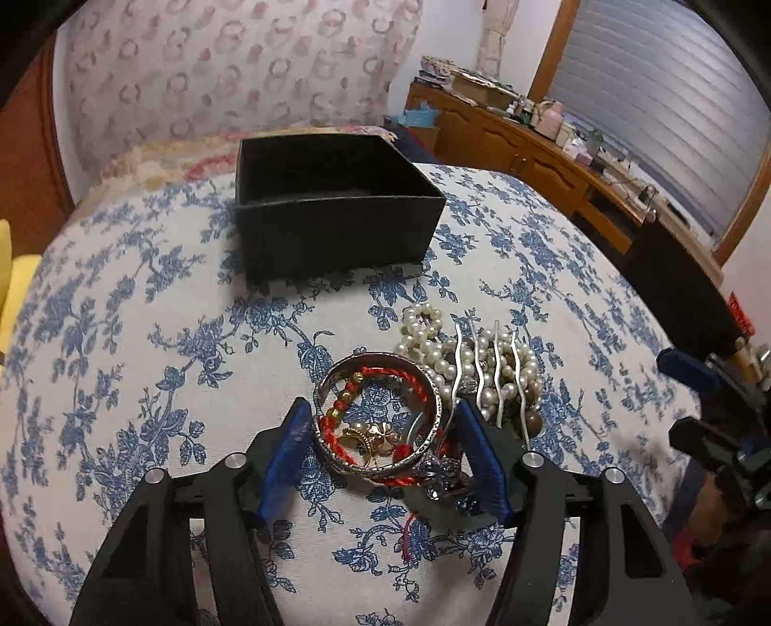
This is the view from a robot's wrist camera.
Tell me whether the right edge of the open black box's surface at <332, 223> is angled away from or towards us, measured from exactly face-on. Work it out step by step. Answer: Normal (right, down, forward): (0.35, 0.77, -0.53)
Result: away from us
